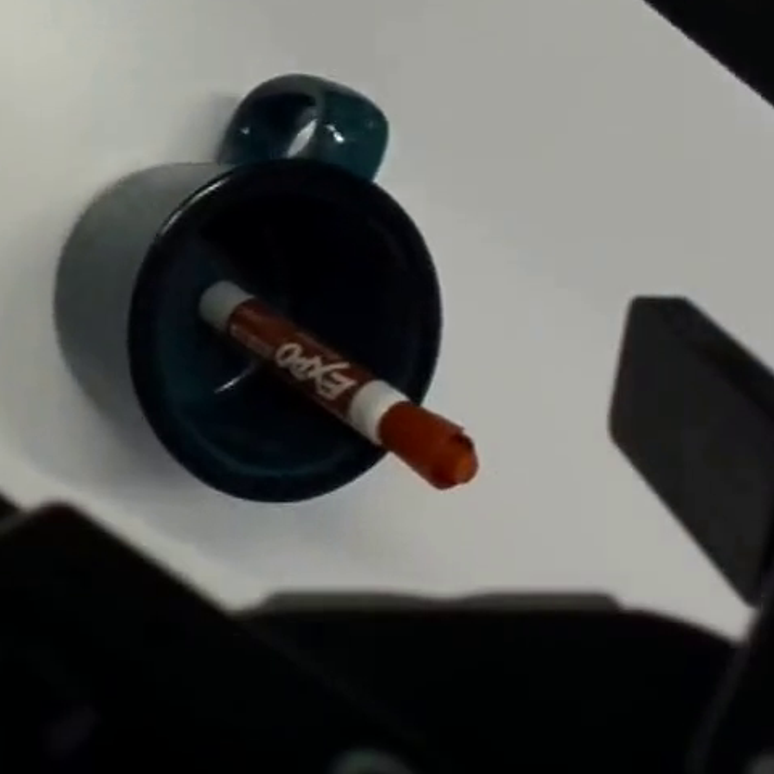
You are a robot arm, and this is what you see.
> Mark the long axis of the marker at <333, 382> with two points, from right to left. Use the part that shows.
<473, 477> and <203, 293>
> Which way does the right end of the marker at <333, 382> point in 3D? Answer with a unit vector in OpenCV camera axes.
x=0.67, y=0.43, z=-0.61
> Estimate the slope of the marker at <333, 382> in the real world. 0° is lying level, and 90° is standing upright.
69°
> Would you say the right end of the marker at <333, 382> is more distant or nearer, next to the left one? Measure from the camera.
nearer
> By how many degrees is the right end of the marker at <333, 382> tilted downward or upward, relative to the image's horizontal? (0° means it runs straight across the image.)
34° downward
